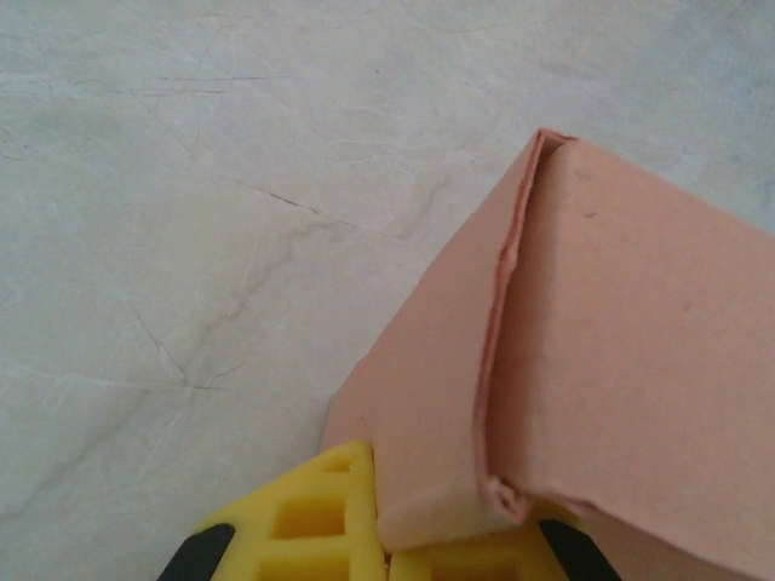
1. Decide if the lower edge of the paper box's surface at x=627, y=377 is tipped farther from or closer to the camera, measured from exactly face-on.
Closer.
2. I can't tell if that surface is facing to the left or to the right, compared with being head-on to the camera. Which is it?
Right.
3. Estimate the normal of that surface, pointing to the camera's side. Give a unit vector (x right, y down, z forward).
x=0.36, y=-0.32, z=-0.88
